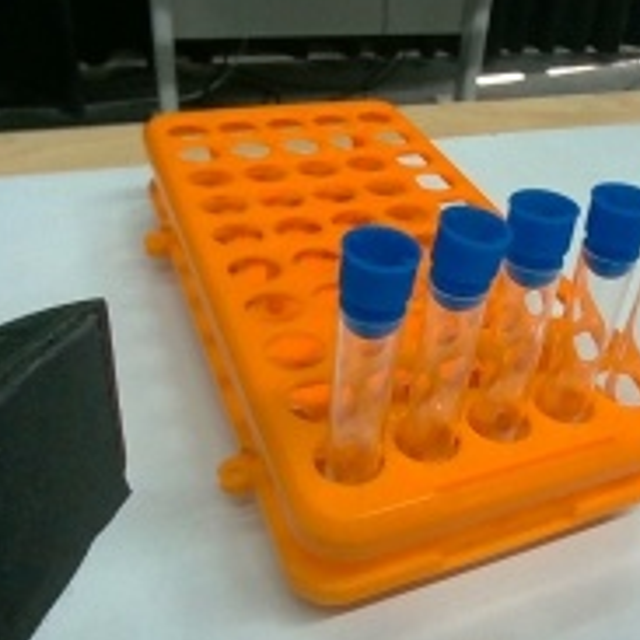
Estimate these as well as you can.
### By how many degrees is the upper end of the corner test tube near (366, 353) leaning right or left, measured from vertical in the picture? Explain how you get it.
Ends: upper (385, 226); lower (347, 482)
Result: Right by 8°

